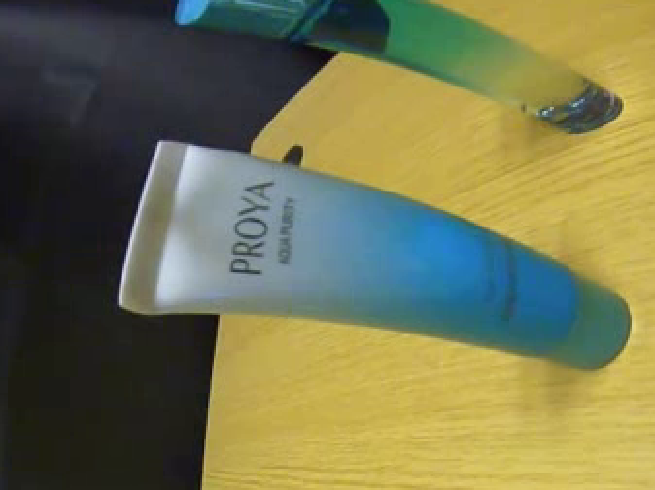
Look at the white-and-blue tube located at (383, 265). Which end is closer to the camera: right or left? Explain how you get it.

Ends: right (627, 336); left (128, 236)
Axis, left to right (right, down, forward): [0.92, 0.20, 0.32]
Result: left

